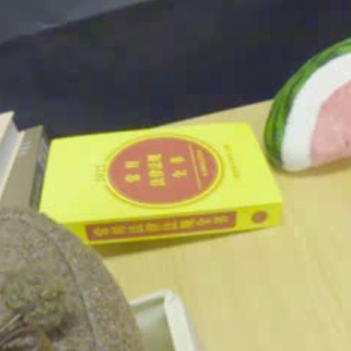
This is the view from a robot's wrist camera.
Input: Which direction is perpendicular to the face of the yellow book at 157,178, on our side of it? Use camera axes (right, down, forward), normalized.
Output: (0.01, -0.73, -0.68)
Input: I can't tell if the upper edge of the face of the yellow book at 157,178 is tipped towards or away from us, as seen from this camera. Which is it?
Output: away
